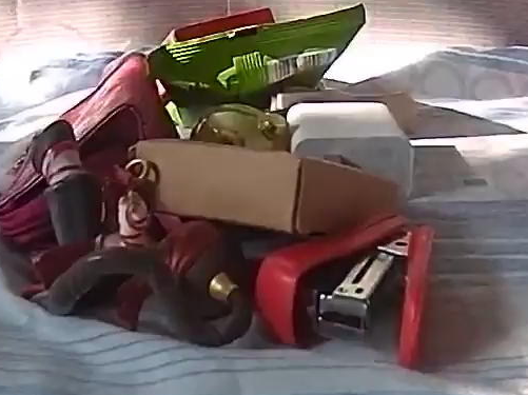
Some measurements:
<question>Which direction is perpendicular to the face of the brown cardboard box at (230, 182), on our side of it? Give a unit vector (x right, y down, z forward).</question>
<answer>x=-0.52, y=-0.12, z=-0.84</answer>
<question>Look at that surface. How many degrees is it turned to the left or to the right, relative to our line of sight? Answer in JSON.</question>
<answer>{"direction": "left", "degrees": 34}</answer>
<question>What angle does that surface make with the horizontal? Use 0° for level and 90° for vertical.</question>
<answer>63 degrees.</answer>
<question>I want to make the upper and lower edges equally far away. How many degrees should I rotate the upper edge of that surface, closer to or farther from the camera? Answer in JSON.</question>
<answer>{"turn": "closer", "degrees": 9}</answer>
